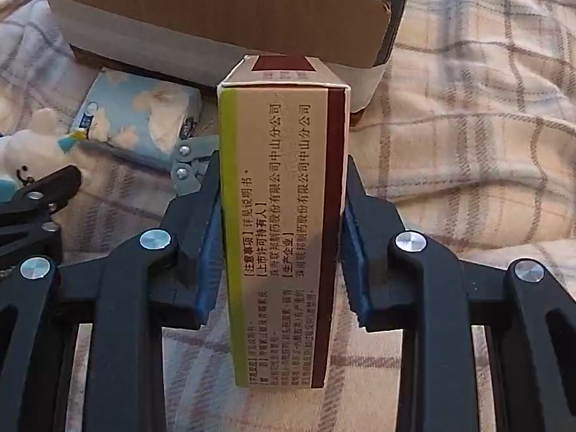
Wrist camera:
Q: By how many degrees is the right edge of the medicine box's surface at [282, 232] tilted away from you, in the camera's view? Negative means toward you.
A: 0
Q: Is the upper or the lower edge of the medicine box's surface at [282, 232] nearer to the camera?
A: the upper edge
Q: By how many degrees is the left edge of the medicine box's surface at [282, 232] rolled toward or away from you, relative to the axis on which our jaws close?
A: 0°
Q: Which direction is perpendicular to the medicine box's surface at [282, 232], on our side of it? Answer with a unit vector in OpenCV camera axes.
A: (0.01, 0.45, -0.89)
